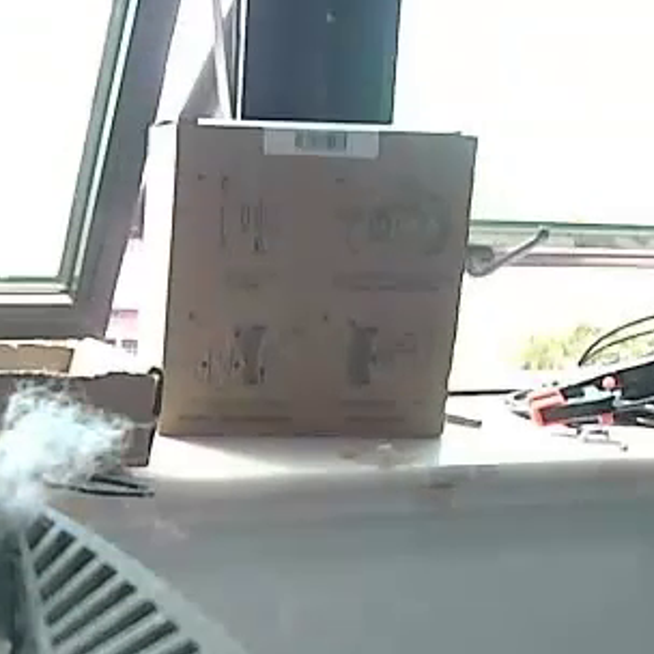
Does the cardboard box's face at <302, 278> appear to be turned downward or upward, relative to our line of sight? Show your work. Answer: Normal (right, down, forward): (0.38, 0.23, -0.90)
Result: downward
